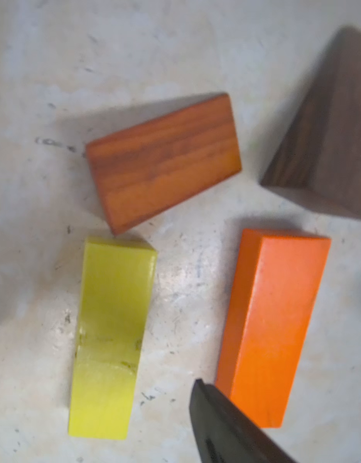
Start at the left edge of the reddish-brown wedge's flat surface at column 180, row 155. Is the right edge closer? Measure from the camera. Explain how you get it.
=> Normal (right, down, forward): x=0.59, y=0.05, z=-0.80
Result: no
